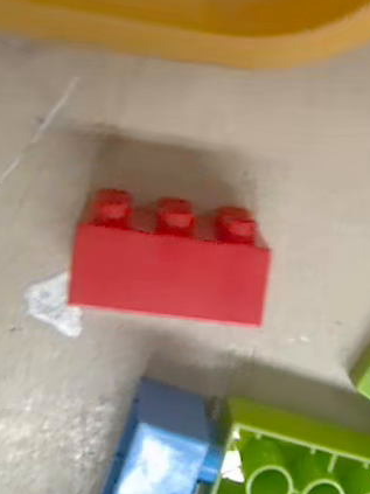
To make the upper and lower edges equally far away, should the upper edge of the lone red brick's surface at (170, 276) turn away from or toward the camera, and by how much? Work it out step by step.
Normal (right, down, forward): [0.03, 0.20, -0.98]
Result: Turn it away from the camera by 14 deg
